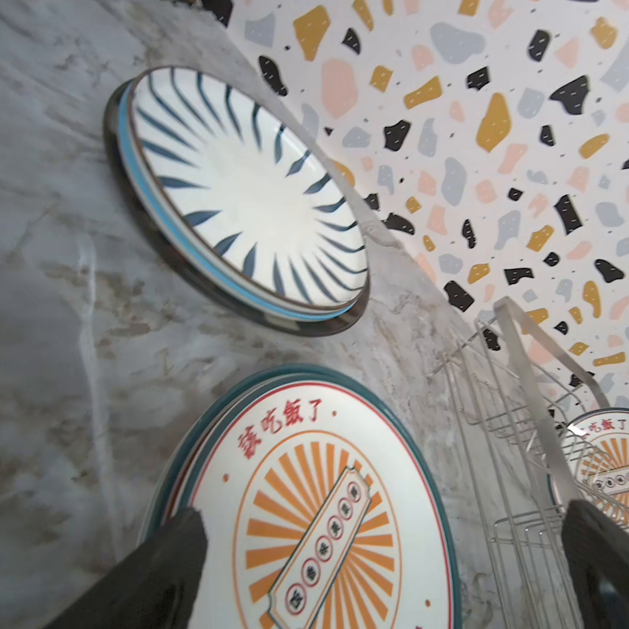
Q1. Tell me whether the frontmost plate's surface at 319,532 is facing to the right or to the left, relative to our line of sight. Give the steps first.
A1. Normal (right, down, forward): x=0.63, y=-0.48, z=-0.61
Result: Right.

